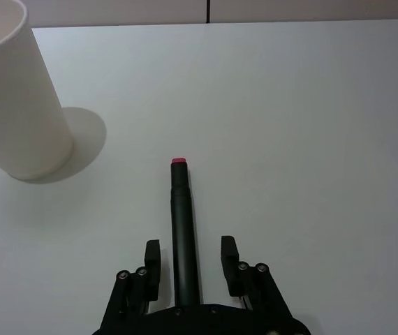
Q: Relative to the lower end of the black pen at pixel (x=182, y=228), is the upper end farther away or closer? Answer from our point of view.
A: Farther away
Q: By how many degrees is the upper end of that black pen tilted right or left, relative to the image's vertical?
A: Left by 3 degrees
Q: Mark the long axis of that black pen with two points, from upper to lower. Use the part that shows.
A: (x=179, y=157) and (x=187, y=305)
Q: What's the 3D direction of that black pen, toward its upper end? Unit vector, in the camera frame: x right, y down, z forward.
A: x=-0.09, y=-0.83, z=0.55
